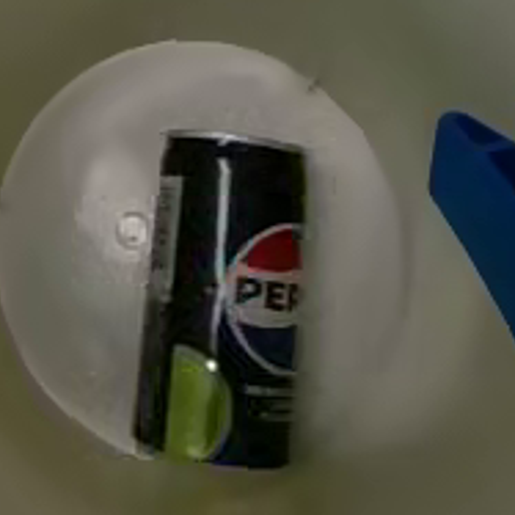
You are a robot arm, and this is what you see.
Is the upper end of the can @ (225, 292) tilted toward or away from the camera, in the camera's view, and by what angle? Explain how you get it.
Ends: upper (234, 134); lower (214, 466)
Axis, lower to upper (right, down, forward): (0.09, -1.00, -0.03)
Result: toward the camera by 4 degrees
